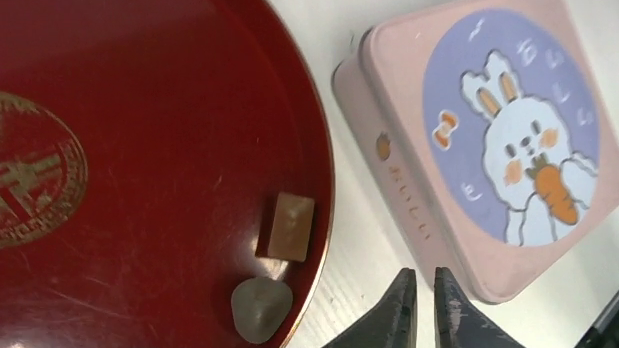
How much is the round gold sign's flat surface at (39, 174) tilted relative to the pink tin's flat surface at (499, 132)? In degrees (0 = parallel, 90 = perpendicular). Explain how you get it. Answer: Normal (right, down, forward): [0.30, -0.19, -0.93]
Other normal: [0.28, -0.17, -0.95]
Result: 2 degrees.
